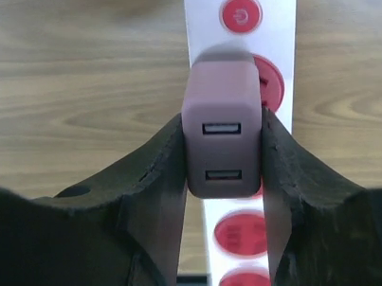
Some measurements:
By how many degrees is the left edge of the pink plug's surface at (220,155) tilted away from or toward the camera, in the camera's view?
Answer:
1 deg away from the camera.
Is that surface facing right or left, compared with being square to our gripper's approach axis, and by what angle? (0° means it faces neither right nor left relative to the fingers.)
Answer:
2 deg right.
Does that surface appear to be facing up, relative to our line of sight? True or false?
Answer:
False.
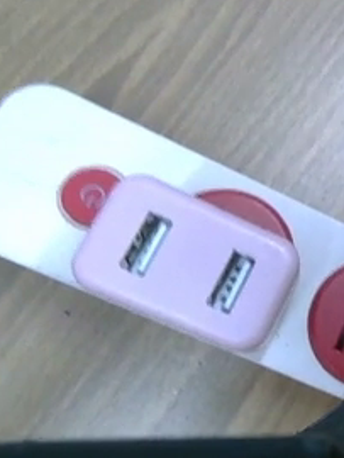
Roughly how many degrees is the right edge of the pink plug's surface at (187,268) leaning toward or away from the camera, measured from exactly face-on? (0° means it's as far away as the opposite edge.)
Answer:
6 deg toward the camera.
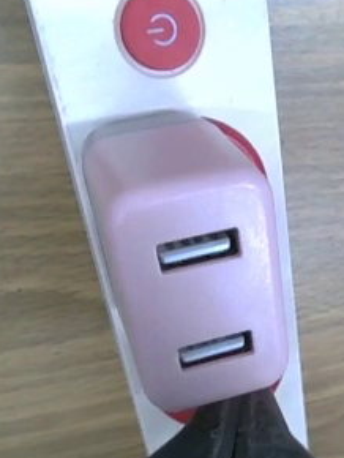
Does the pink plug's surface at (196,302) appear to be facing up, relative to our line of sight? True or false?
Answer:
False.
